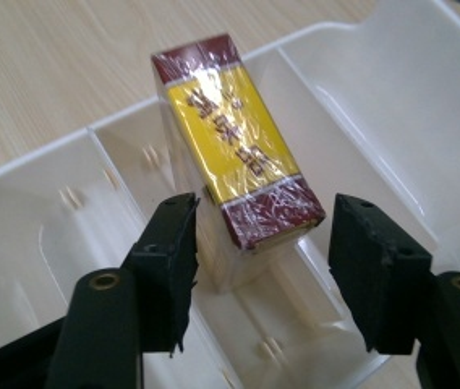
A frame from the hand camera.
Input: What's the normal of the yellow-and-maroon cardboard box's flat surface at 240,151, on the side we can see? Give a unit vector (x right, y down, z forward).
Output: (0.08, -0.23, -0.97)
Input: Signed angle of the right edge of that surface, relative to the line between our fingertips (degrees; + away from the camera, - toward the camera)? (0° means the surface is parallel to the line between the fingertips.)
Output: 4
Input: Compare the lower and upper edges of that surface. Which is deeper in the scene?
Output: The upper edge.
